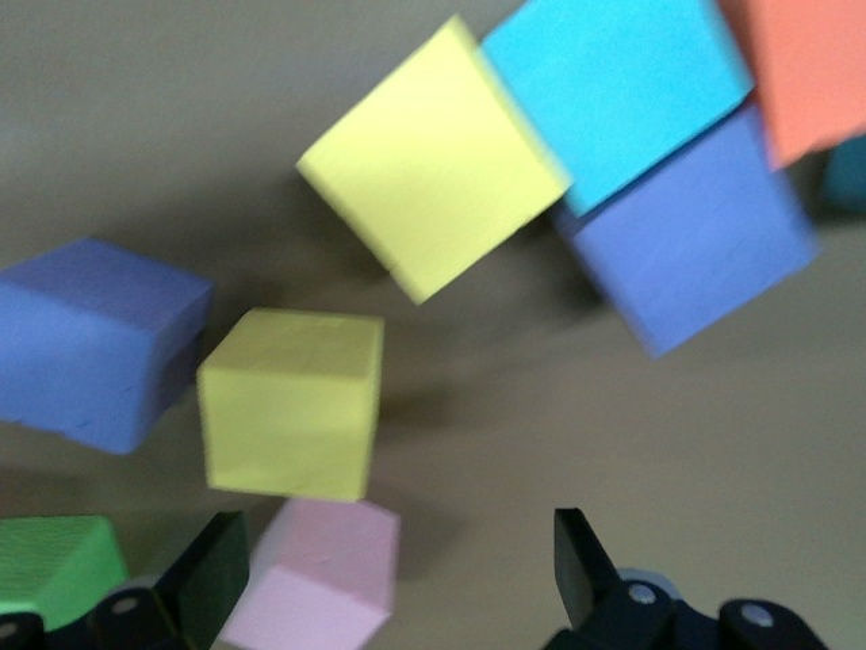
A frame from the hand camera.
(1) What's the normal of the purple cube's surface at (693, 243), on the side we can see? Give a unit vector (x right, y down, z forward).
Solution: (-0.01, 0.42, -0.91)
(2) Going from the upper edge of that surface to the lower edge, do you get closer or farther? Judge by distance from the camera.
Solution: farther
